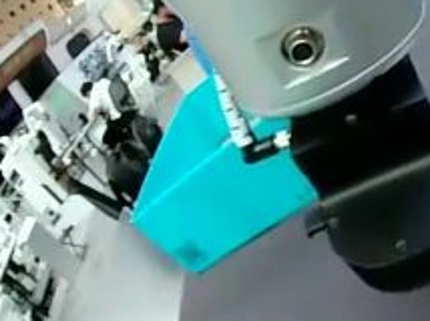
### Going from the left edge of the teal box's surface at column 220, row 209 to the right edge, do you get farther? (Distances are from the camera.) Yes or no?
no

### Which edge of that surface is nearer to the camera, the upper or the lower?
the upper edge

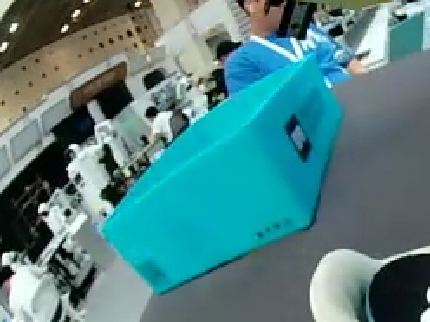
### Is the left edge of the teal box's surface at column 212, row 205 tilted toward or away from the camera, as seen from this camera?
away from the camera

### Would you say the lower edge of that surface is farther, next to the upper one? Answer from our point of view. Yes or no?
yes

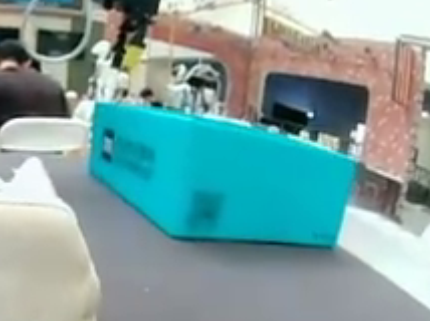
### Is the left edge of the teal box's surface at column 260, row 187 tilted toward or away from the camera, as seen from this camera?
toward the camera

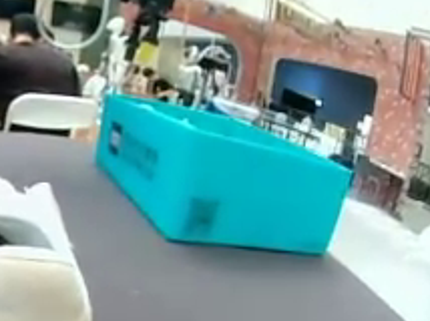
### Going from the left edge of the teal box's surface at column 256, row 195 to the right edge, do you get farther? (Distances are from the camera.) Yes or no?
yes

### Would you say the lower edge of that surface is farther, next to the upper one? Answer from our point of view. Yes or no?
yes

